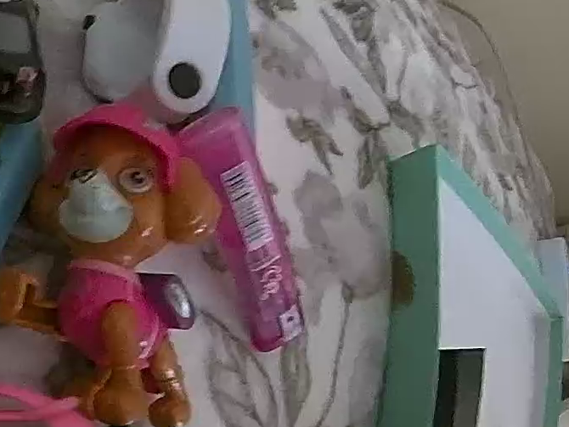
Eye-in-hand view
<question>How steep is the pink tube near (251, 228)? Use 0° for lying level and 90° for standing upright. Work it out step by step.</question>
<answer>Ends: upper (211, 111); lower (280, 347)
Axis, lower to upper (right, down, forward): x=-0.21, y=-0.82, z=-0.54
Up: x=0.72, y=-0.26, z=-0.64
Result: 24°</answer>
